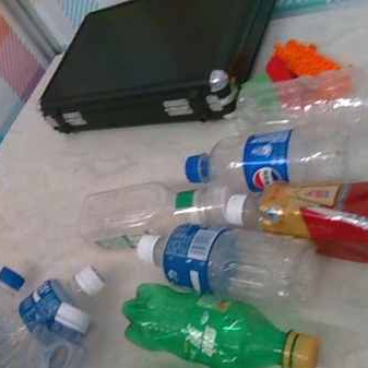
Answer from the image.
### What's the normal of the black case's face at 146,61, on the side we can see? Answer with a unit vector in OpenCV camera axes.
x=-0.38, y=-0.58, z=-0.72

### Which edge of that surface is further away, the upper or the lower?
upper

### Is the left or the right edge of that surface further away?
left

